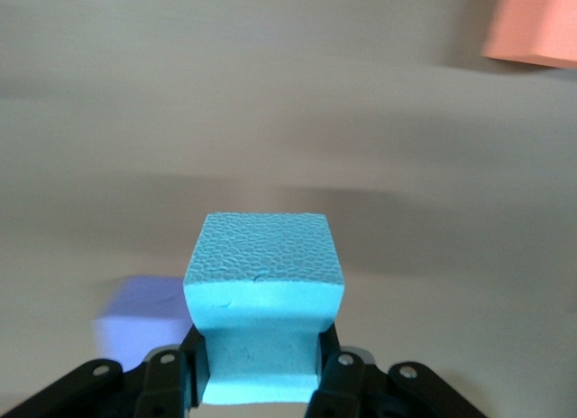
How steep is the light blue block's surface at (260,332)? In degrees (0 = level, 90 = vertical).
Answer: 4°
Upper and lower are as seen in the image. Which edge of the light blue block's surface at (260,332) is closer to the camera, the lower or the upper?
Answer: upper
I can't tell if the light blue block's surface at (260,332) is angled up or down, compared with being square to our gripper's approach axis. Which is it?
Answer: down
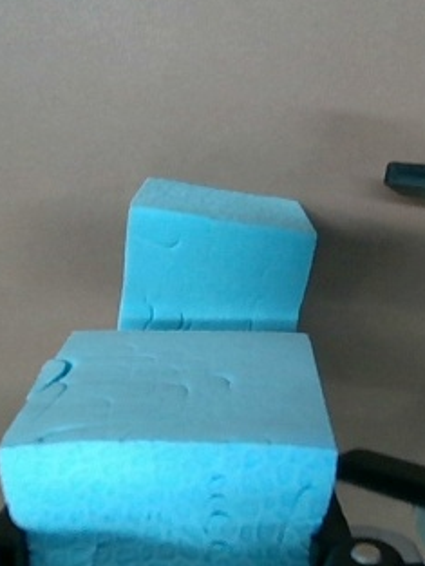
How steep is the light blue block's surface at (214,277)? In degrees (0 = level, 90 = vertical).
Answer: 6°
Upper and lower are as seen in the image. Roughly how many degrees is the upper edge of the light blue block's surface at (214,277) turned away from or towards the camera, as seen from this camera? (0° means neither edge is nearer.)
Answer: 11° towards
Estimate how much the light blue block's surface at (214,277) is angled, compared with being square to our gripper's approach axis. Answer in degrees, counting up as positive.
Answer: -2
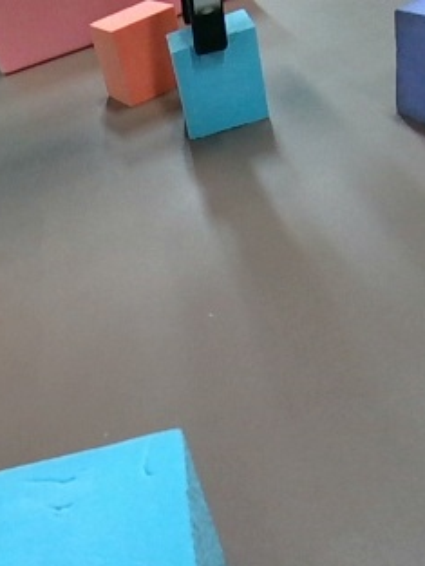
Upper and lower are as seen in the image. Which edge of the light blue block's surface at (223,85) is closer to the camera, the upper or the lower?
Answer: upper
